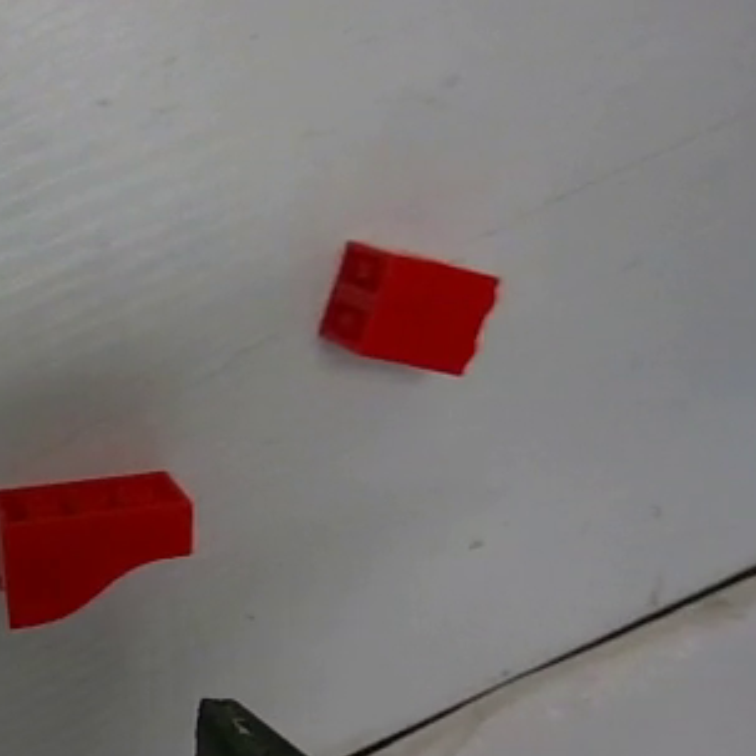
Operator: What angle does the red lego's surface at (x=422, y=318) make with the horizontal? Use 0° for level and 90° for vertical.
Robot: 2°.
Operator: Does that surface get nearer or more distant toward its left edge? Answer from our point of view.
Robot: Nearer.
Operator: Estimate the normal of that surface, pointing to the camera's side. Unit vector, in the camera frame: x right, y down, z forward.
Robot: x=0.43, y=0.23, z=-0.87
